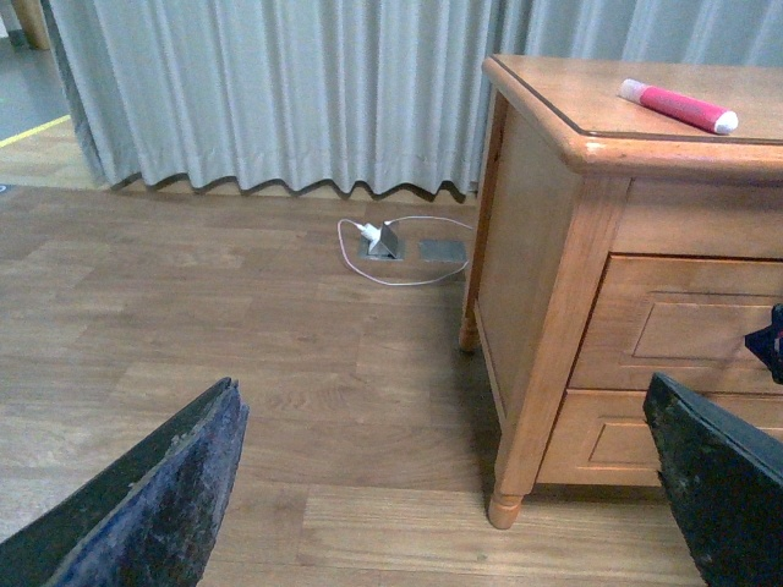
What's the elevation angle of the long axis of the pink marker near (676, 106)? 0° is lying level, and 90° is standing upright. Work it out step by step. Ends: right (736, 127); left (621, 87)
Axis, left to right (right, down, forward): (0.13, 0.54, -0.83)
Up: (0.04, -0.84, -0.55)
Result: 1 degree
